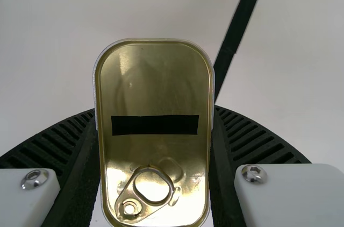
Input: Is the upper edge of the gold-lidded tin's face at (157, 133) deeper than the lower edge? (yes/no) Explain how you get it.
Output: Normal (right, down, forward): x=0.03, y=0.13, z=-0.99
Result: no
